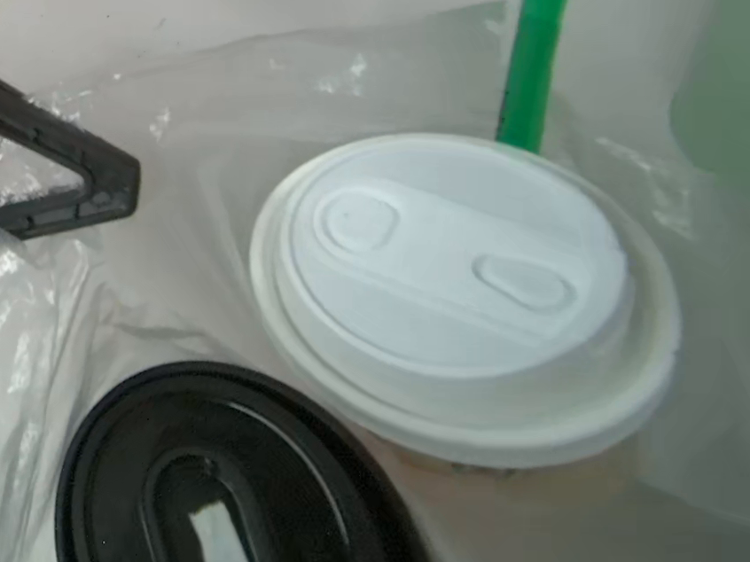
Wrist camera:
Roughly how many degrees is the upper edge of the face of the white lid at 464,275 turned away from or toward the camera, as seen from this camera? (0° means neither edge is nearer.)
28° away from the camera

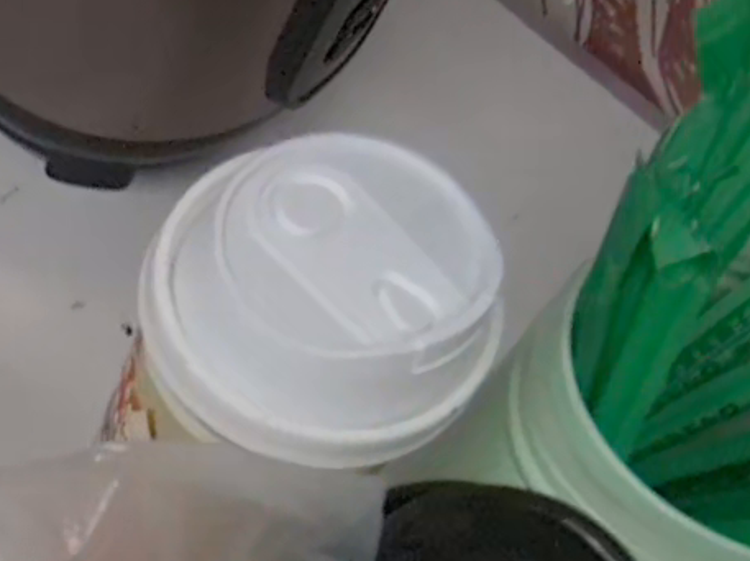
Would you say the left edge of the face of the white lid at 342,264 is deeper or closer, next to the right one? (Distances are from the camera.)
closer

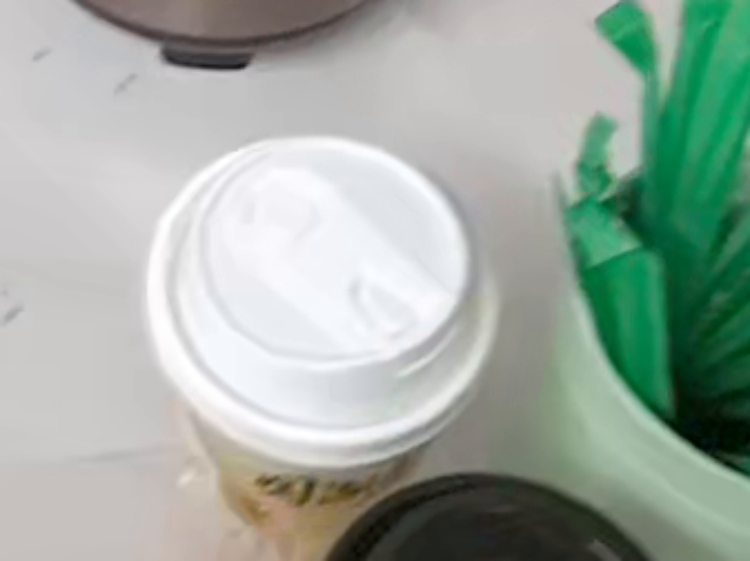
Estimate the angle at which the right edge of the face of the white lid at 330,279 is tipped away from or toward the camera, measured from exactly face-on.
7° away from the camera

